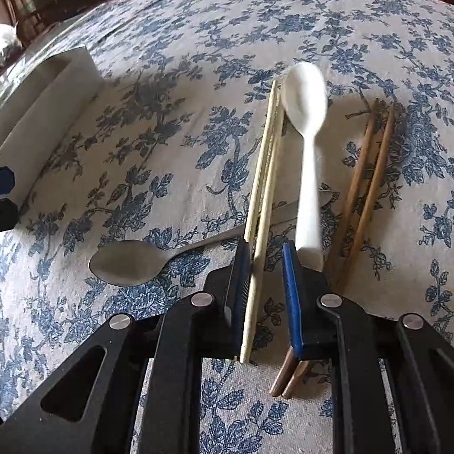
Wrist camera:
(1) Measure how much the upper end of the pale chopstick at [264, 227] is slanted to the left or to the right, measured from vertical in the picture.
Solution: right by 8°
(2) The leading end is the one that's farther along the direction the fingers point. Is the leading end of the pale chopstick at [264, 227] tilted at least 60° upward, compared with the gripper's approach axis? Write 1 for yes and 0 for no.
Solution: 0
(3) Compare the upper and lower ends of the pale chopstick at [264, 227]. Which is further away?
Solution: upper
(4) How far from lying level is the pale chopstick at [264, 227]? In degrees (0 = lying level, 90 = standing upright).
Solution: 0°
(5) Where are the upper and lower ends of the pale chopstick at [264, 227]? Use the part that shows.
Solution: [282, 90] and [245, 363]
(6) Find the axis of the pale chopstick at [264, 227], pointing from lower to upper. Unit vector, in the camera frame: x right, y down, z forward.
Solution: [0.18, -0.91, 0.36]
